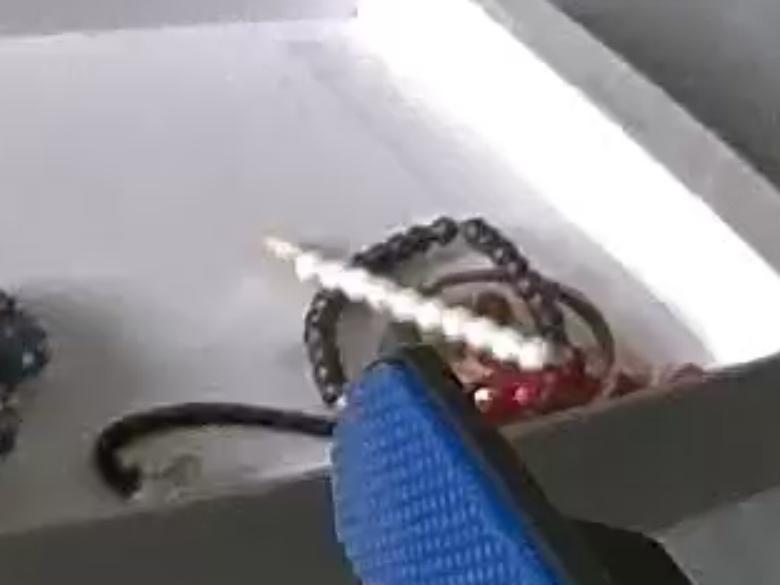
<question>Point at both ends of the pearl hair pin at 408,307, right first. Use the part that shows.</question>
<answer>555,368 and 260,245</answer>
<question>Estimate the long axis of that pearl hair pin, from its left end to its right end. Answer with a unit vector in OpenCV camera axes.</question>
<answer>[0.79, 0.33, -0.52]</answer>
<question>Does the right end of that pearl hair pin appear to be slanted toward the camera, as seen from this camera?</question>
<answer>yes</answer>
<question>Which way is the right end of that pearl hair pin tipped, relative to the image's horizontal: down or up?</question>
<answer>down</answer>
